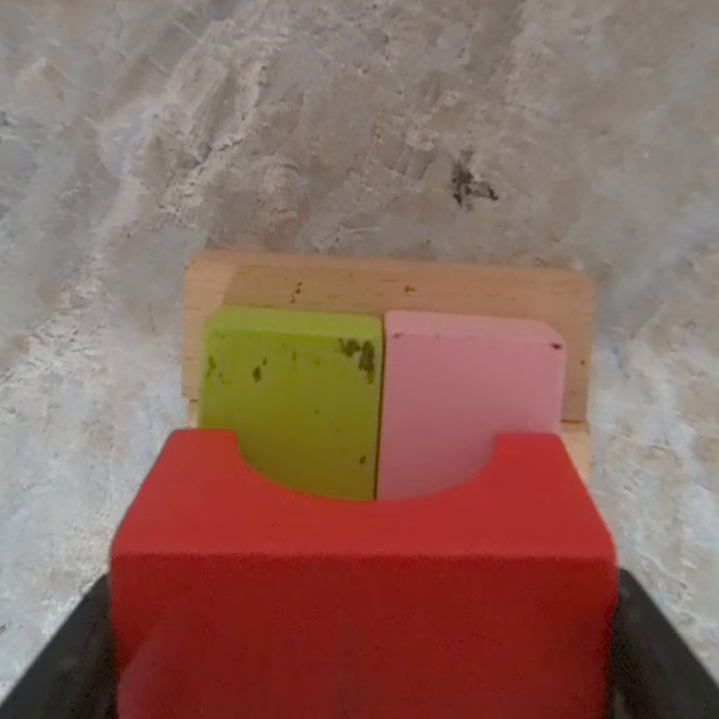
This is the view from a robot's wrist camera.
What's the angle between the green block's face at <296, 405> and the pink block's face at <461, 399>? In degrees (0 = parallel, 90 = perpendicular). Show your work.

Normal (right, down, forward): x=-0.03, y=0.26, z=-0.97
Other normal: x=-0.02, y=0.25, z=-0.97
Result: 0°

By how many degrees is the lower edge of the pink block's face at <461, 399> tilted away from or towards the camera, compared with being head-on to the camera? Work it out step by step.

Normal (right, down, forward): x=-0.02, y=0.25, z=-0.97
Result: 18° away from the camera

